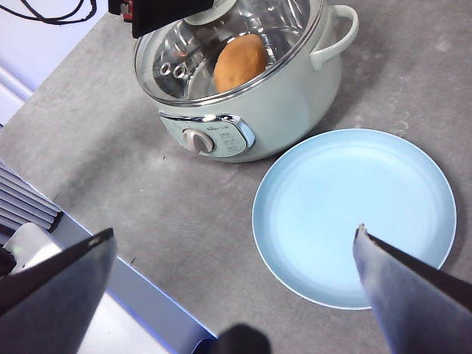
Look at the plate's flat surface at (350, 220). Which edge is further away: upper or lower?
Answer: upper
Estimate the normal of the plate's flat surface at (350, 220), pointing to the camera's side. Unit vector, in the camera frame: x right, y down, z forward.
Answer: (-0.37, -0.45, -0.81)
